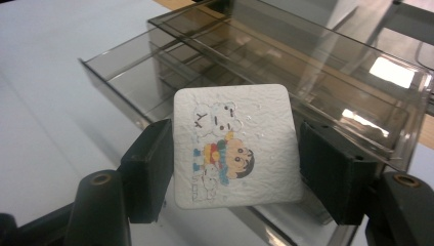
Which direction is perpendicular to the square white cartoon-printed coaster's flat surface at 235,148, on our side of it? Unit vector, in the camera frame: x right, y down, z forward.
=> (-0.01, -0.33, -0.94)
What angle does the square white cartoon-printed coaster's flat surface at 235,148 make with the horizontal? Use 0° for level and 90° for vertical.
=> 20 degrees
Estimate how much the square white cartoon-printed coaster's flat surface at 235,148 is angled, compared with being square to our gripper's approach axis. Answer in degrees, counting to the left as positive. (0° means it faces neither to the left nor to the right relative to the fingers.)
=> 2
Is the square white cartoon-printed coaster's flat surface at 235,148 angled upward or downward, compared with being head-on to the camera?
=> up
